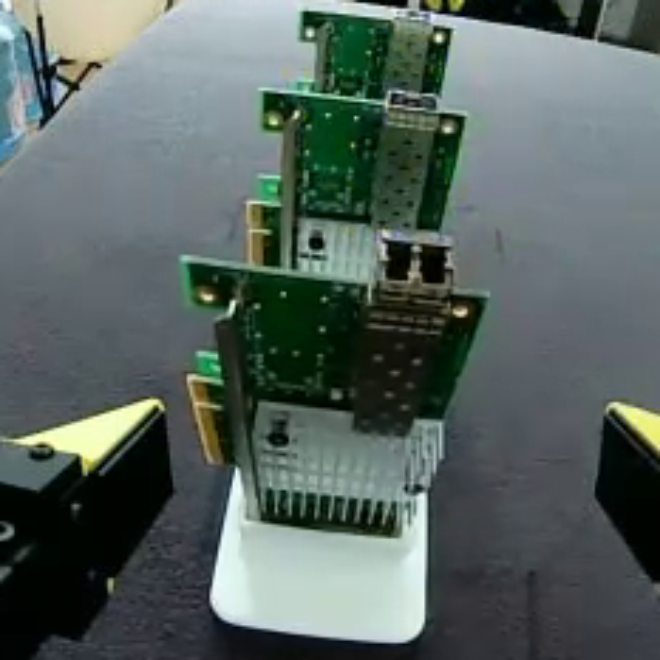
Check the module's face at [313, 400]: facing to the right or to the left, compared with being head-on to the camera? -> to the left
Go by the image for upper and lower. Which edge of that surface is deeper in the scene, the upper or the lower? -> the lower edge
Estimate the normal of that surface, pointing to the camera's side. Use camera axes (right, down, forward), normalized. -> (-0.15, 0.67, -0.72)
